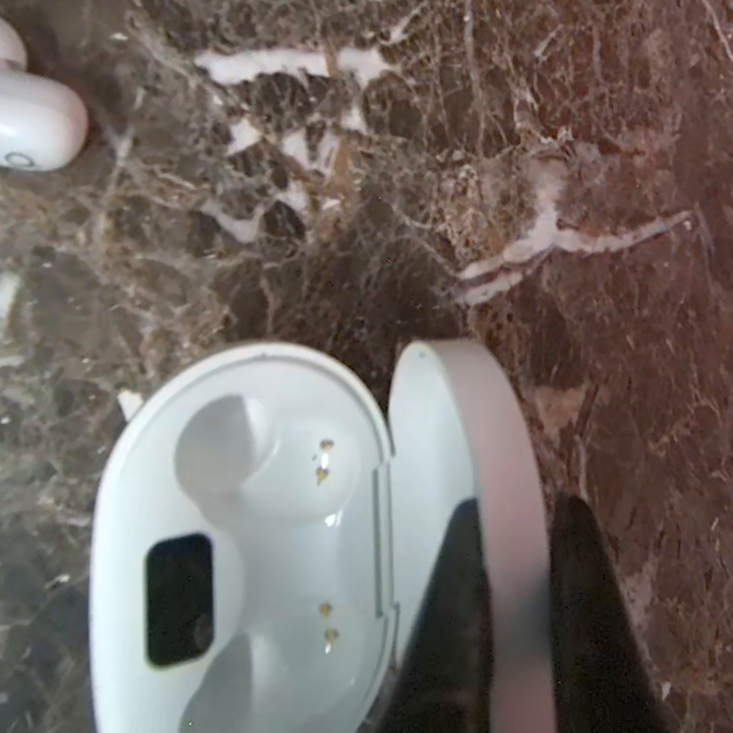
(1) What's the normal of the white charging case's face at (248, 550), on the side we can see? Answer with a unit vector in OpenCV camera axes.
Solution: (0.27, 0.13, -0.95)
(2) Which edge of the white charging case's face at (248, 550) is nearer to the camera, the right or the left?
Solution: left
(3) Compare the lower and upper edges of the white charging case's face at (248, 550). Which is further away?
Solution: lower
